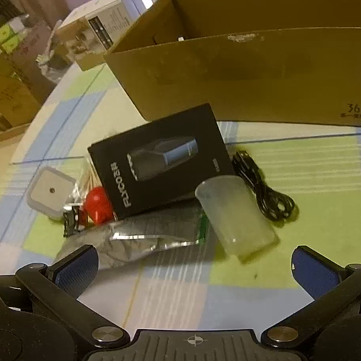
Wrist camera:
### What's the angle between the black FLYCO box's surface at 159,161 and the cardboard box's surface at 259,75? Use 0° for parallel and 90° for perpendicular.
68 degrees

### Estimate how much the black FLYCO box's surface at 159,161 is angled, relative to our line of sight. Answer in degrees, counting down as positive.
-5

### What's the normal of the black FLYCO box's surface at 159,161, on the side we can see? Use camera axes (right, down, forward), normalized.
x=0.07, y=-0.03, z=-1.00

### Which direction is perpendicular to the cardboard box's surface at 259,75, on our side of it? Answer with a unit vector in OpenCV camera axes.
x=-0.35, y=0.83, z=-0.43

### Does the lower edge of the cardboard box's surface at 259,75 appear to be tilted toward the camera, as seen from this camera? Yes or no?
No

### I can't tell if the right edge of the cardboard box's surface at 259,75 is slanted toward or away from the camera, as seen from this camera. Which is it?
Toward the camera

